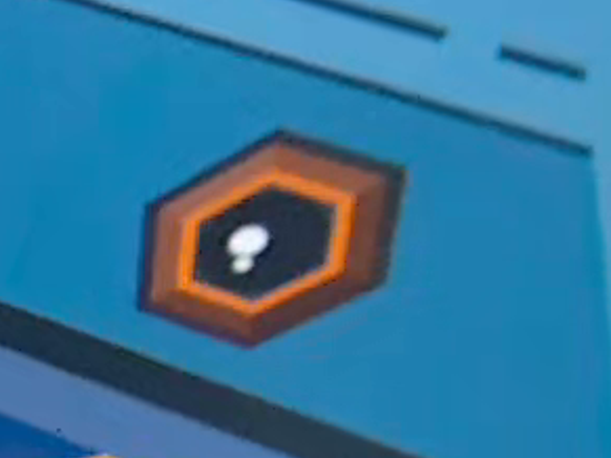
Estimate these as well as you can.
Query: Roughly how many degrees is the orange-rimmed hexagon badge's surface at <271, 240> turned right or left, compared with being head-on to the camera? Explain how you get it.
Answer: Normal (right, down, forward): (-0.11, 0.45, -0.89)
Result: Left by 8°.
